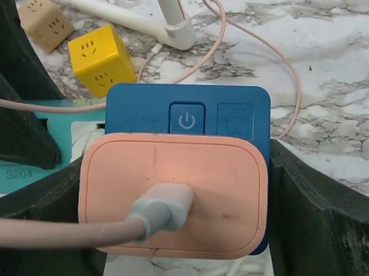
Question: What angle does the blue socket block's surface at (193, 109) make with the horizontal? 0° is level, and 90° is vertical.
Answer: 26 degrees

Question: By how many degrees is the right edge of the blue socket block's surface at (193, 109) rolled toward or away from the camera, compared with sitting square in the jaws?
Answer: 0 degrees

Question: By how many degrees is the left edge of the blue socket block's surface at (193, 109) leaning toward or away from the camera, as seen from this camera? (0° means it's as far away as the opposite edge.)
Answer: 2 degrees away

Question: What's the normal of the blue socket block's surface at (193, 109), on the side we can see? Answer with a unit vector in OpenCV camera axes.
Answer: [-0.06, -0.03, -1.00]

